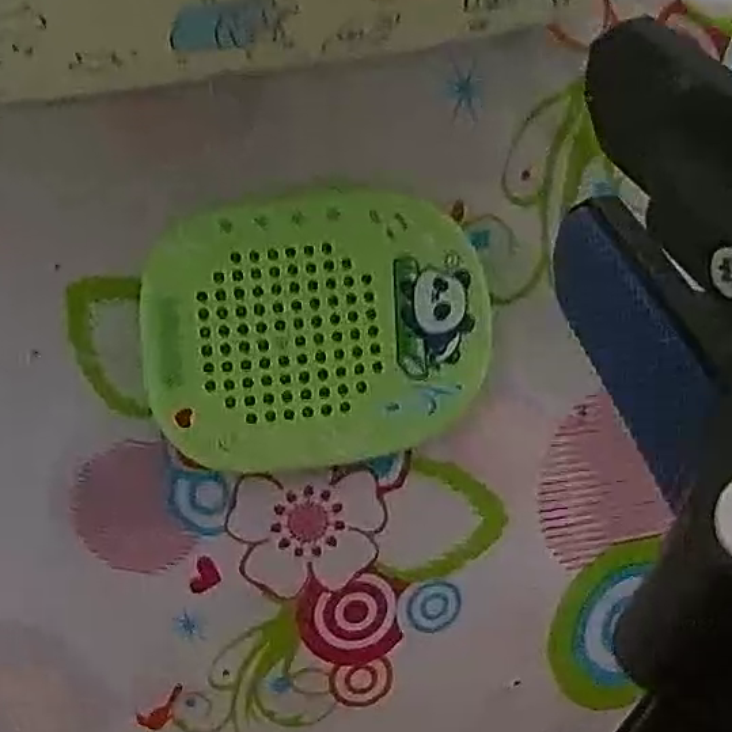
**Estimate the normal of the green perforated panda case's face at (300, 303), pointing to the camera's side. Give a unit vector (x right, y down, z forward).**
x=0.20, y=0.02, z=-0.98

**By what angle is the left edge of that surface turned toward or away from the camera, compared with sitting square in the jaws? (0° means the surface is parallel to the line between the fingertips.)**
0°.

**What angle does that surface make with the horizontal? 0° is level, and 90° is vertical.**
0°.

